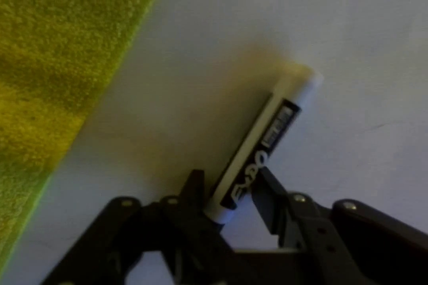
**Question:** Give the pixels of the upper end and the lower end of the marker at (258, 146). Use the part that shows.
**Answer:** (309, 68) and (210, 219)

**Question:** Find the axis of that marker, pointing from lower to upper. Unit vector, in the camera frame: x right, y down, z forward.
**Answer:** (0.52, -0.85, -0.12)

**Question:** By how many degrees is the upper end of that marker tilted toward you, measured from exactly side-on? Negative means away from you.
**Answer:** 4

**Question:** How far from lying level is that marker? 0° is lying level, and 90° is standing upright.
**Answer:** 1 degree

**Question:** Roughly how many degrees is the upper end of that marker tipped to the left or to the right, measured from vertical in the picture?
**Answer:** to the right by 33 degrees

